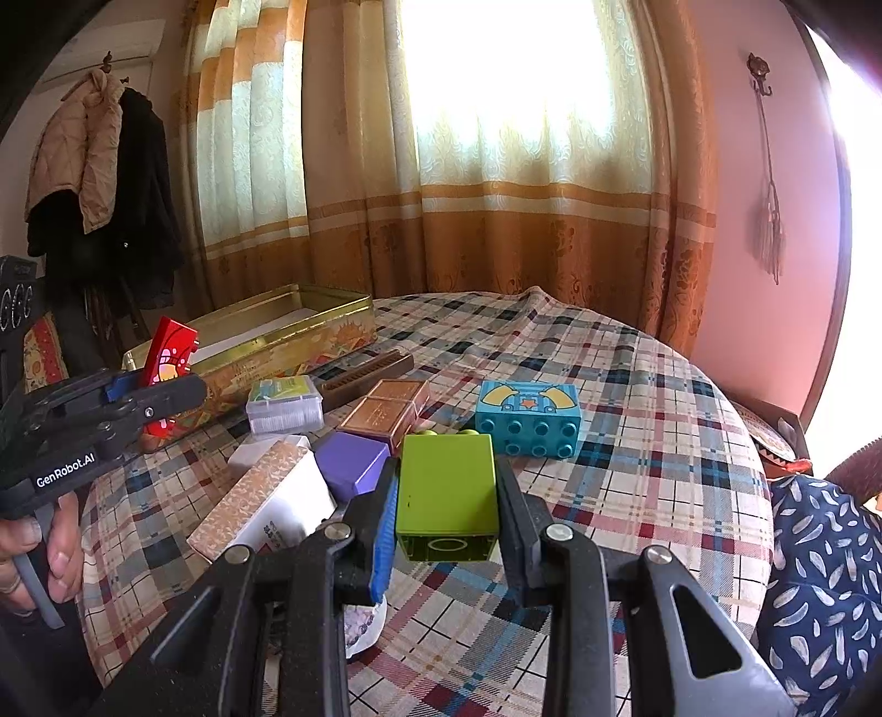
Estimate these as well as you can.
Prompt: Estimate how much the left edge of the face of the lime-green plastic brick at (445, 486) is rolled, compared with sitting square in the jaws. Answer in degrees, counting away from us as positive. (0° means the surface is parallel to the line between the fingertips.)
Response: 2

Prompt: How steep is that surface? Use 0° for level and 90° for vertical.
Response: 14°.

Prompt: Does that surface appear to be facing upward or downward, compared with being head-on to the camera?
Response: Upward.

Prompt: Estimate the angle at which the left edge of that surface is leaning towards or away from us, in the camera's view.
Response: 2° away from us.

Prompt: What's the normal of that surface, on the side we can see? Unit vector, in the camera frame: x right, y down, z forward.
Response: x=-0.04, y=-0.79, z=-0.62

